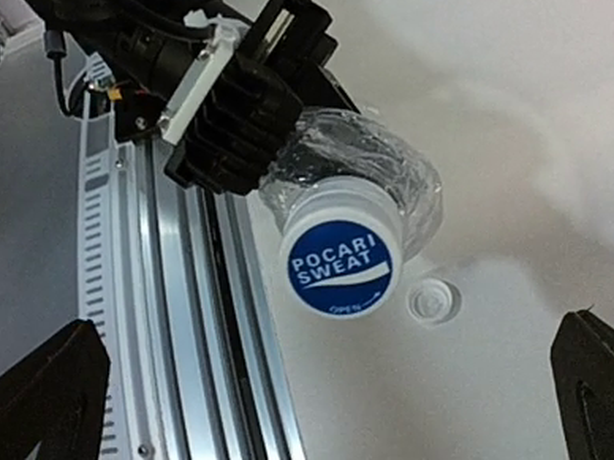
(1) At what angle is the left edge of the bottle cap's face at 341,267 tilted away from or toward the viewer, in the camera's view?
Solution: away by 2°
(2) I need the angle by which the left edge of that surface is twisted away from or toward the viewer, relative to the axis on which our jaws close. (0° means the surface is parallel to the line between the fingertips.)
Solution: away by 4°
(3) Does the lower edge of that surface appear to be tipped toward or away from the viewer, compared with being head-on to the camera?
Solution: away
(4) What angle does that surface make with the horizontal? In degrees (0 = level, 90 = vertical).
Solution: 45°
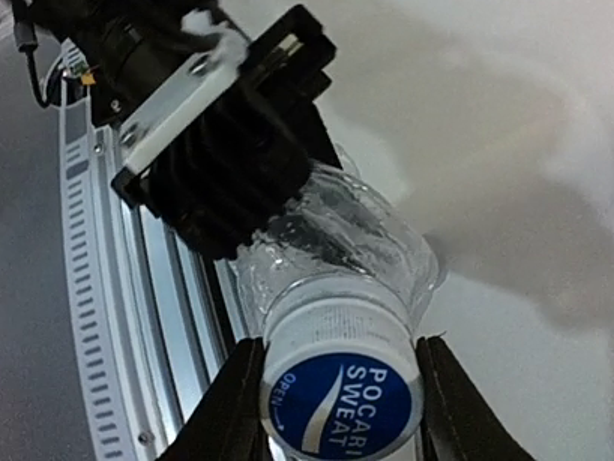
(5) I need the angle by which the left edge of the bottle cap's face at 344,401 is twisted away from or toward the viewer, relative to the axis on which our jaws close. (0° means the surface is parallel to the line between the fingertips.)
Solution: toward by 1°
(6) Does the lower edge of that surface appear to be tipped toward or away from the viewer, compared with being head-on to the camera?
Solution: away
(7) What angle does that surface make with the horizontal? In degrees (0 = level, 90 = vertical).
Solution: 33°
